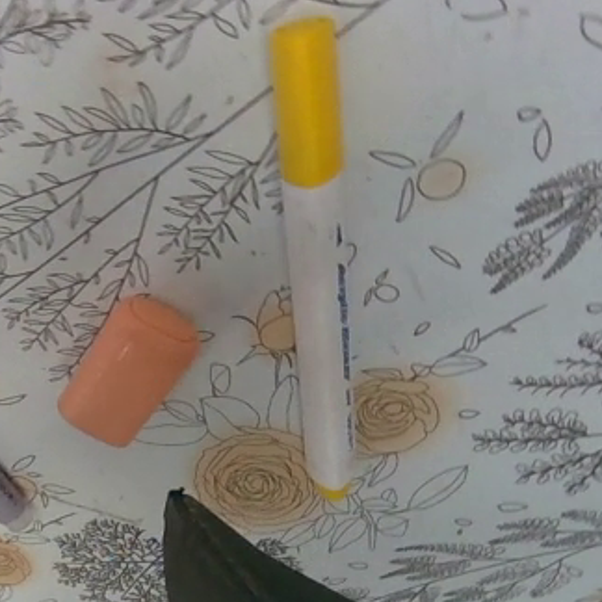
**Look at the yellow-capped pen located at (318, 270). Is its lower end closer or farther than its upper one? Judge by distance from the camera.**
Farther

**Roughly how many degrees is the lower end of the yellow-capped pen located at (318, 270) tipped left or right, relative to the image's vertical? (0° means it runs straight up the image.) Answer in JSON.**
{"direction": "right", "degrees": 4}

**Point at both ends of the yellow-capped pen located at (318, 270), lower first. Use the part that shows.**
(331, 499) and (302, 20)

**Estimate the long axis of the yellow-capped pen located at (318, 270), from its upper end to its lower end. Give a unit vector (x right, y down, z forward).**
(0.08, 0.87, 0.48)

